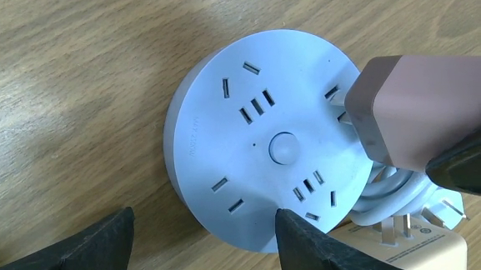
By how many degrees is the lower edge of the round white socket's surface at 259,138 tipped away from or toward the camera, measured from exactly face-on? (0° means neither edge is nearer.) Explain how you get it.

Normal (right, down, forward): (0.33, 0.07, -0.94)
Result: 5 deg away from the camera.

